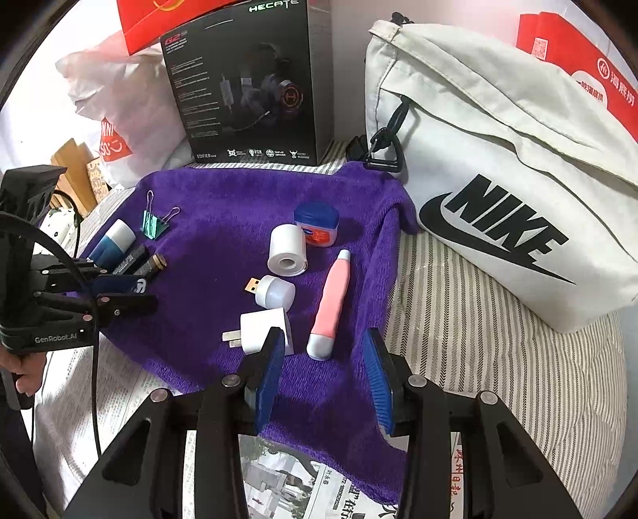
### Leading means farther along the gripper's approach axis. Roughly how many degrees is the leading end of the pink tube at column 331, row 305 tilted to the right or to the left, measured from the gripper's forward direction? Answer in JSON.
{"direction": "right", "degrees": 18}

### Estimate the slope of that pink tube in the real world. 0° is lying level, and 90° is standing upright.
4°

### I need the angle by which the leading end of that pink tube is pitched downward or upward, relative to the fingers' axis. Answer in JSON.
{"direction": "up", "degrees": 37}

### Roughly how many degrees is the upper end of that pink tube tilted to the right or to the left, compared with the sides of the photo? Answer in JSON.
{"direction": "right", "degrees": 16}

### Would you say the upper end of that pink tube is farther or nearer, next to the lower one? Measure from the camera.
farther

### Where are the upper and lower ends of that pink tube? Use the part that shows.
column 346, row 249 and column 315, row 360

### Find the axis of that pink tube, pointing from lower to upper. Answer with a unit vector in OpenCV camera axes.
(0.27, -0.73, 0.63)

